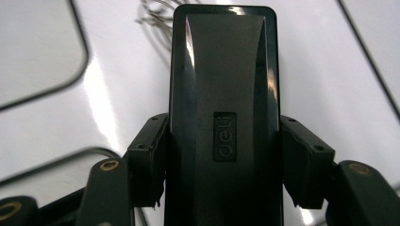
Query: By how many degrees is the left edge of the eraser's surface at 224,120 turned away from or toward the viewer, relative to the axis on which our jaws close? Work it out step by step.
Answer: Normal (right, down, forward): x=-0.01, y=-0.13, z=-0.99
Line between the fingertips: x=1.00, y=0.01, z=0.01
Result: 1 degree away
